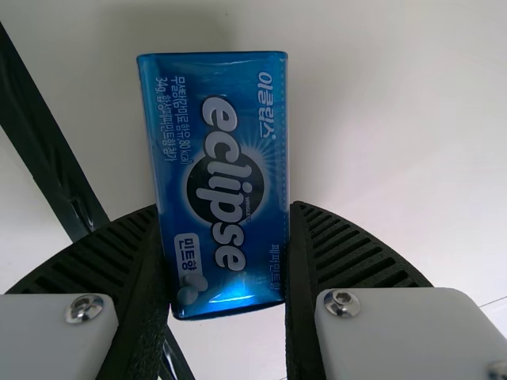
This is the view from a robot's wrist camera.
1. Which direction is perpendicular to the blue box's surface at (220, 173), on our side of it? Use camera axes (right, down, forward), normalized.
x=0.15, y=0.26, z=-0.95
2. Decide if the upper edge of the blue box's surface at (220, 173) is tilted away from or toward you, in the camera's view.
toward
